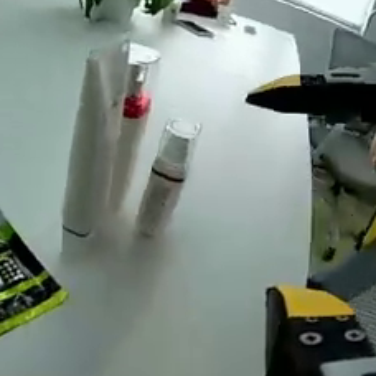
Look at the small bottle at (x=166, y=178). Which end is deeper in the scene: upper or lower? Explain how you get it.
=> Ends: lower (x=145, y=236); upper (x=186, y=120)
Axis, upper to lower (right, down, forward): [-0.31, 0.78, 0.54]
Result: Lower.
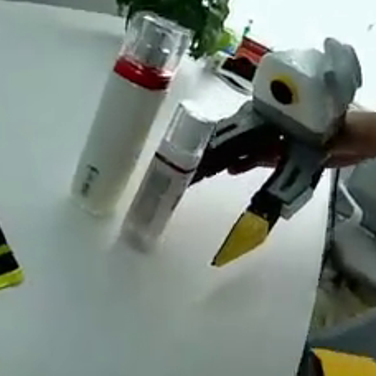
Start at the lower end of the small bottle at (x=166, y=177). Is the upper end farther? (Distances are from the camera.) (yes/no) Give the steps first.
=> Ends: upper (x=196, y=108); lower (x=135, y=246)
Axis, lower to upper (right, down, forward): [0.39, -0.80, -0.46]
Result: No.
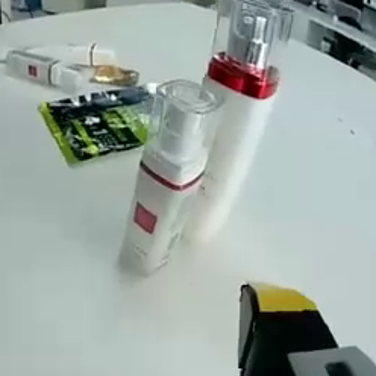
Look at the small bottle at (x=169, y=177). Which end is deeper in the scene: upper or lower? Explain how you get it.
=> Ends: lower (x=139, y=271); upper (x=191, y=81)
Axis, upper to lower (right, down, forward): [-0.26, 0.79, 0.56]
Result: Lower.
